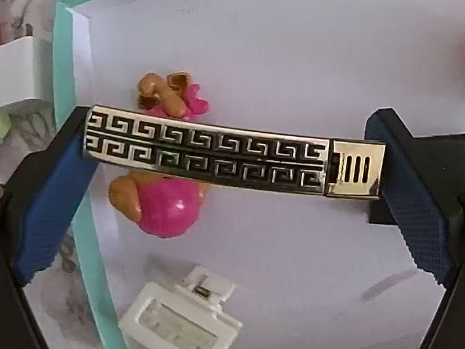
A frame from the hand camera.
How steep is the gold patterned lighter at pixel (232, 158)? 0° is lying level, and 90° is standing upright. 14 deg
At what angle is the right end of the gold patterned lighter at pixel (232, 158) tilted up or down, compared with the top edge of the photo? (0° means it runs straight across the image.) Down by 8 deg
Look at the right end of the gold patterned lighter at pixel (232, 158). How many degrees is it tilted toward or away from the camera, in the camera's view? Toward by 2 deg
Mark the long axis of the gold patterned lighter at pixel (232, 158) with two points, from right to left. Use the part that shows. (383, 172) and (82, 129)
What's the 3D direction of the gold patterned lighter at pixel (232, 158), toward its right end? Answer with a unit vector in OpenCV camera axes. (0.99, 0.15, -0.02)
